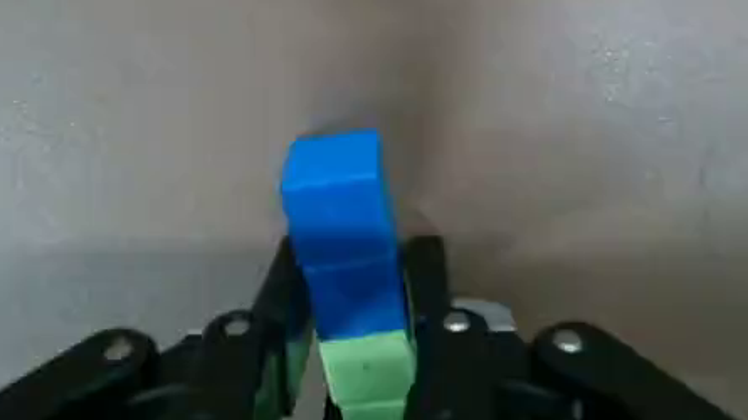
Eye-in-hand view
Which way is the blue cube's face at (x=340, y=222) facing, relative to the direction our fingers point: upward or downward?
downward
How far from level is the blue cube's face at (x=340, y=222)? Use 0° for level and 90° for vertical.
3°
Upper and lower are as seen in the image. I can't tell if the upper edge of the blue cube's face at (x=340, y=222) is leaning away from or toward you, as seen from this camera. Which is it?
toward me
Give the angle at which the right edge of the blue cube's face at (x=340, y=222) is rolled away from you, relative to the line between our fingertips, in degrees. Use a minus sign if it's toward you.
5
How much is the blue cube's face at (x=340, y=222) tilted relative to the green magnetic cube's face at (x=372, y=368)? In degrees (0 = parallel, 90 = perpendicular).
3°
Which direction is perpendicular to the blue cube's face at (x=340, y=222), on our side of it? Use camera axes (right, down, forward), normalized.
(0.03, 0.51, -0.86)
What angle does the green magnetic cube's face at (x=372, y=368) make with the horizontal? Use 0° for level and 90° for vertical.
5°
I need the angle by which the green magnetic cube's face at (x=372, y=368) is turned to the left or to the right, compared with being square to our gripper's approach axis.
to the right by 3°
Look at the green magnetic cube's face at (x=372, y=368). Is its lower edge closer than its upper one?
no
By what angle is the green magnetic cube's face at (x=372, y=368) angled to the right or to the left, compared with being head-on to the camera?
to the right by 1°
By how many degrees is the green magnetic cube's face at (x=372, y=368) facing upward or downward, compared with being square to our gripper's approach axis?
downward by 7°
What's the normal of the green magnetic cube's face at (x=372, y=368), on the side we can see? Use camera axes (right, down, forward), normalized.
(0.01, 0.47, -0.88)
